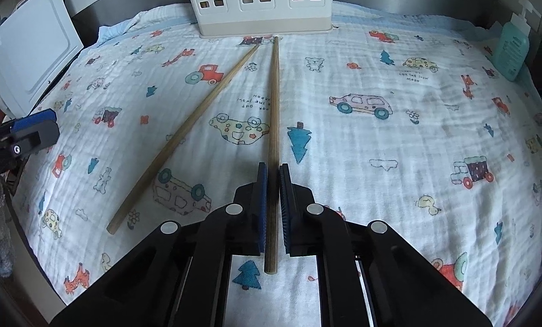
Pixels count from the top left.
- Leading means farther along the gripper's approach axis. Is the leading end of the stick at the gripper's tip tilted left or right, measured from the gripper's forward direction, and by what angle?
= 2 deg right.
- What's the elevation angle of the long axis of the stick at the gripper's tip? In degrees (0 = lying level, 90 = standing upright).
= 2 deg.
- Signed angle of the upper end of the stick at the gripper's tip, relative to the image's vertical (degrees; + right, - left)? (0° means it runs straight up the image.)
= 1
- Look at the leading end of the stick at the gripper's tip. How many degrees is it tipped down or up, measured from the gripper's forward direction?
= 33 deg up.
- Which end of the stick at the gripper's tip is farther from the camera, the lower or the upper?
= The upper end.
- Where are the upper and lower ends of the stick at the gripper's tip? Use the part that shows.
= <276, 37> and <270, 274>
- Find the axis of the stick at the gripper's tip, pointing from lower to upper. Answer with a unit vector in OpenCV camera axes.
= x=0.03, y=-0.87, z=0.50
